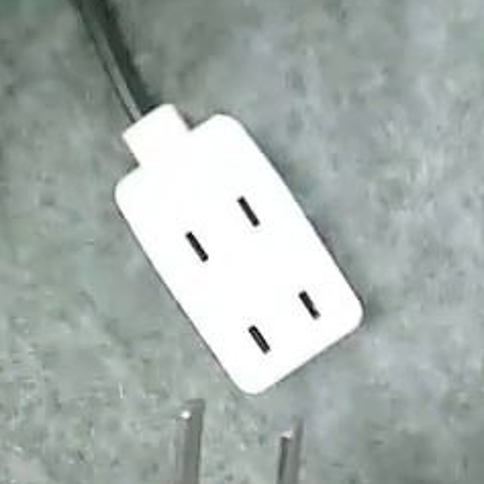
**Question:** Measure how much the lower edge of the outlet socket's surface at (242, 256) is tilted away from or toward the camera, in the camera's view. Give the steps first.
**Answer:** Normal (right, down, forward): x=0.06, y=0.09, z=-0.99
Result: away from the camera by 6°

